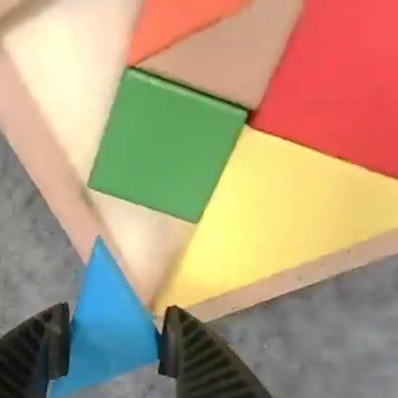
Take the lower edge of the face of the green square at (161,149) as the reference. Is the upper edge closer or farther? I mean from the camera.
Closer
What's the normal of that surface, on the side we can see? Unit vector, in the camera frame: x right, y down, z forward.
x=0.12, y=0.37, z=-0.92
